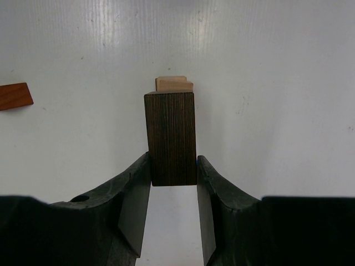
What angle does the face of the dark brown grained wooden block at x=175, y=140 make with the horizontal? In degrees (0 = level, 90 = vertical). 4 degrees
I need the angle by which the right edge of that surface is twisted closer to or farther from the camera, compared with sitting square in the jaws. 0 degrees
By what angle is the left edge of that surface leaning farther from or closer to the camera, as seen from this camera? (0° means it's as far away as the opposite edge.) farther from the camera by 2 degrees
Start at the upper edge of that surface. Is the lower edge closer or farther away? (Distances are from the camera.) farther away
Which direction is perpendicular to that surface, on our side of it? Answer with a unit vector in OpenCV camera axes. [-0.03, 0.24, -0.97]
